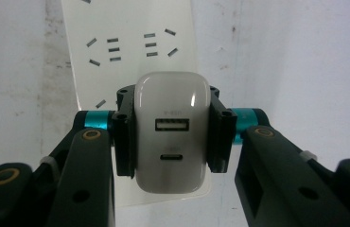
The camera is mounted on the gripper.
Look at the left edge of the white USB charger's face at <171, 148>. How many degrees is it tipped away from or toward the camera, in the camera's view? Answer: 4 deg toward
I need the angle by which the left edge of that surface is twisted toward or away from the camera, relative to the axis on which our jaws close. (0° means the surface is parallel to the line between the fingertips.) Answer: 2 deg away
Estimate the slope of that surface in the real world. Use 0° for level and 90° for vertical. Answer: 8 deg
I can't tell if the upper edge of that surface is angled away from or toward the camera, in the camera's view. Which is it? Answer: Toward
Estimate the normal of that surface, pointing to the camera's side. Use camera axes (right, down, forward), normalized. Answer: x=0.09, y=0.19, z=-0.98
